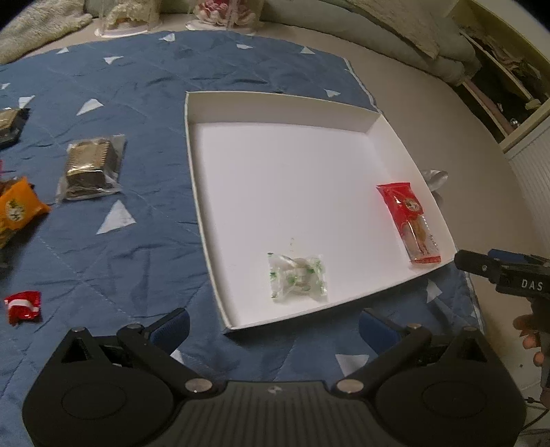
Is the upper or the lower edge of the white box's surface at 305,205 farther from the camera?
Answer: the upper edge
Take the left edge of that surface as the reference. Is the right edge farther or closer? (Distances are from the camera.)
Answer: farther
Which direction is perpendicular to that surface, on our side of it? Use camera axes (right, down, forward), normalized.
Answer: x=0.30, y=-0.47, z=-0.83
